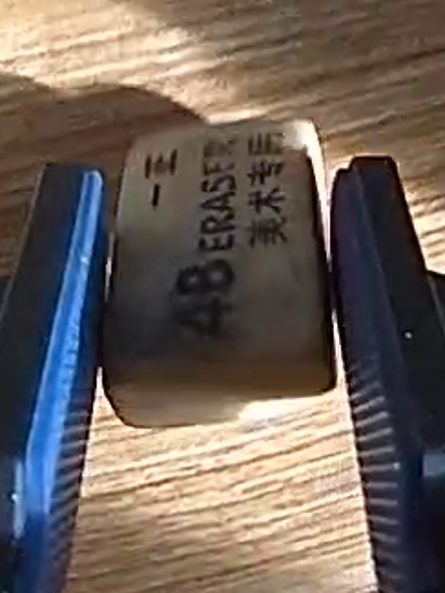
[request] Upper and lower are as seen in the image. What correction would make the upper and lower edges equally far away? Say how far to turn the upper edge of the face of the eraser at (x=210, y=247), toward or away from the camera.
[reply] turn it 38 degrees toward the camera
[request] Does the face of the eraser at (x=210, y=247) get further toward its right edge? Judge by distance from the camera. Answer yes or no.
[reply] no
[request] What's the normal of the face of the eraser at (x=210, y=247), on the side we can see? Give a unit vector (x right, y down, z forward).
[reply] x=-0.15, y=-0.57, z=-0.81
